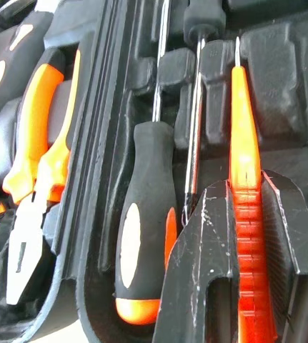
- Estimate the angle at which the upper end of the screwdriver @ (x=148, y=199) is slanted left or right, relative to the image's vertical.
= 5° right
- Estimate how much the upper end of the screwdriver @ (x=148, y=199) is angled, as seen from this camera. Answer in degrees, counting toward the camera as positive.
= -17
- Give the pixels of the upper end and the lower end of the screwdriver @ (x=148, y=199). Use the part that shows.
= (x=159, y=83) and (x=137, y=324)
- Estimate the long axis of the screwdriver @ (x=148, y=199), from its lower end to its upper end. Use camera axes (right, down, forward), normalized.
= x=0.08, y=-0.94, z=0.34
